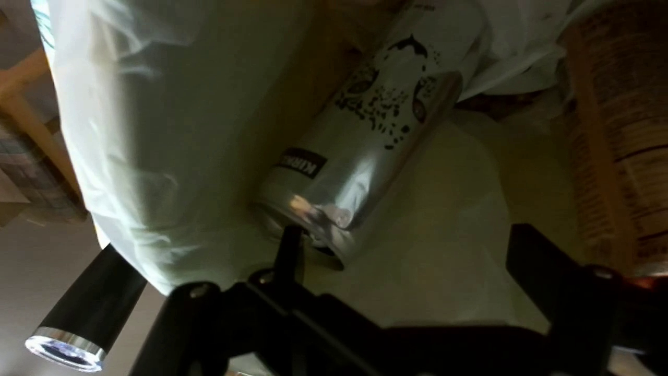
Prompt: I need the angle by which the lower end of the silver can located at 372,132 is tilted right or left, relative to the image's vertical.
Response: left by 38°

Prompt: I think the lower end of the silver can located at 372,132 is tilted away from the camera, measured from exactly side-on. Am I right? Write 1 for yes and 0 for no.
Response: 0

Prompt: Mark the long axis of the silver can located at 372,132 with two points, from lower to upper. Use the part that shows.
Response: 285,244 and 472,3

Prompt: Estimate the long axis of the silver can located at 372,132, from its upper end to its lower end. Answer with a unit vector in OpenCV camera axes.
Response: [-0.58, 0.76, -0.29]

